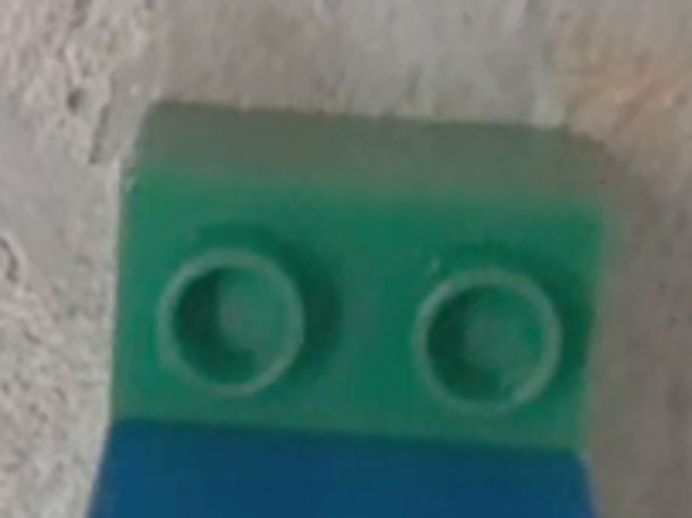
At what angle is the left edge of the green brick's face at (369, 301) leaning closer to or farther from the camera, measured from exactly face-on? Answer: closer to the camera by 3°
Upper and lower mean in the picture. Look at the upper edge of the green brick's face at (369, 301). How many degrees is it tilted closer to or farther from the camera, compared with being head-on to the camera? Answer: closer to the camera by 4°
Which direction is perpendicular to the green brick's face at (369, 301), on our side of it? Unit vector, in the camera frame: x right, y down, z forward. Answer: (0.05, 0.05, -1.00)
